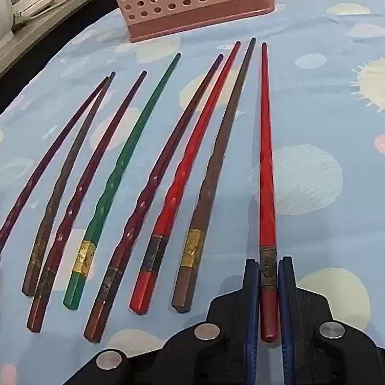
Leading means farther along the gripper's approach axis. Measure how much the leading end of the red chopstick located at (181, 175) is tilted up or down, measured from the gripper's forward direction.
Up by 39°.
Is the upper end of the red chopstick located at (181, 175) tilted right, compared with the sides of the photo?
Yep.
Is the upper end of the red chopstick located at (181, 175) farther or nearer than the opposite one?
Farther.
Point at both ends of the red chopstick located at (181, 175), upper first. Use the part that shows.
(239, 41) and (137, 313)
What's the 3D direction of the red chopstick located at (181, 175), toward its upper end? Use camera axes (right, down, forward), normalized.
(0.27, -0.80, 0.54)
